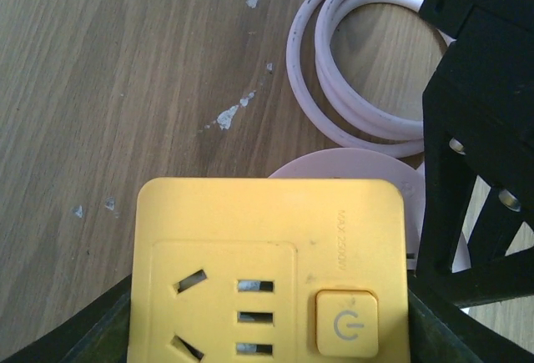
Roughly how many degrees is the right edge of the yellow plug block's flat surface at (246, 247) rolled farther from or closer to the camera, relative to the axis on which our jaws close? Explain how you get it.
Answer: Normal (right, down, forward): x=-0.06, y=-0.11, z=-0.99
Line between the fingertips: x=1.00, y=-0.01, z=0.00
Result: 3 degrees closer.
